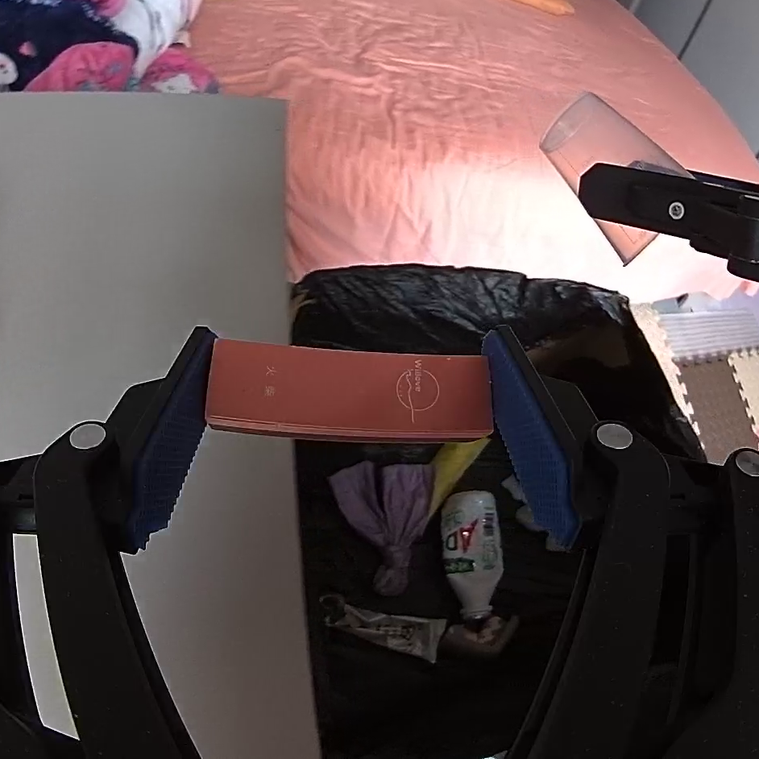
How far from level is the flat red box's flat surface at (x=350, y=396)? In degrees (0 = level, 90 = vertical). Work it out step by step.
Normal (right, down, forward): [0.21, -0.18, -0.96]
Up: [0.23, -0.39, -0.89]
Result: 12 deg

